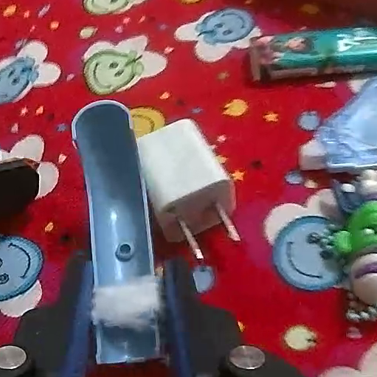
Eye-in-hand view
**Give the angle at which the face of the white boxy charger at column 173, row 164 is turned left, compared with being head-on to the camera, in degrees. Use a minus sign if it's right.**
11

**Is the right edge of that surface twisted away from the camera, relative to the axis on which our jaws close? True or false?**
False.

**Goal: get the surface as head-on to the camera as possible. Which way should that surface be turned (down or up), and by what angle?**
Turn it 37 degrees down.

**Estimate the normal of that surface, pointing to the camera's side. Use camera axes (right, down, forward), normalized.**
x=-0.13, y=-0.55, z=-0.82

